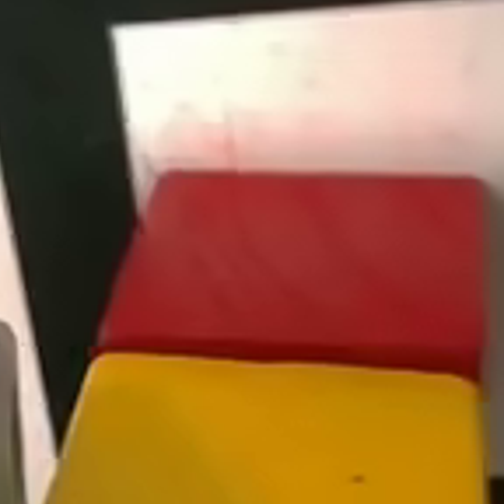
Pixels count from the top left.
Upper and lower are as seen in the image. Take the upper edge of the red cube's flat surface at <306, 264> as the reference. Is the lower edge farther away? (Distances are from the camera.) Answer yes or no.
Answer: No
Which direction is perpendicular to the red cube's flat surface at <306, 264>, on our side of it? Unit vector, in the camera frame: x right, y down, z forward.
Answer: (0.01, -0.88, -0.47)
